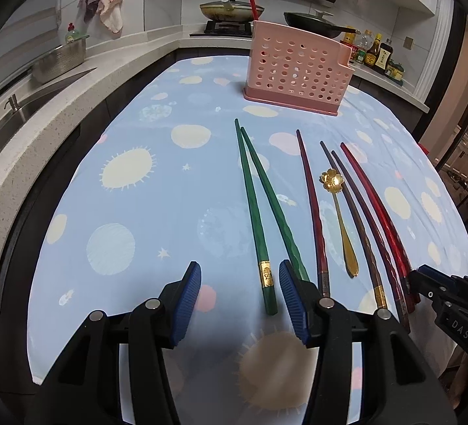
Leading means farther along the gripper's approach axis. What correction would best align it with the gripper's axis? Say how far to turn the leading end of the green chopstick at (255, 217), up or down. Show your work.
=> Ends: upper (235, 119); lower (272, 315)
Axis, lower to upper (right, down, forward): (-0.10, -0.82, 0.56)
Fingers: (0.01, -0.27, 0.96)
Result: Turn it 40° down
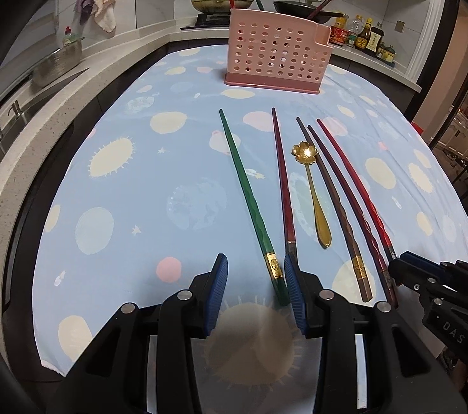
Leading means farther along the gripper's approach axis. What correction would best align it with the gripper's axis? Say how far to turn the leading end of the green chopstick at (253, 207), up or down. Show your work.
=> Ends: upper (220, 109); lower (286, 305)
Axis, lower to upper (right, down, forward): (-0.23, -0.82, 0.52)
Fingers: (0.09, -0.27, 0.96)
Result: Turn it 44° down
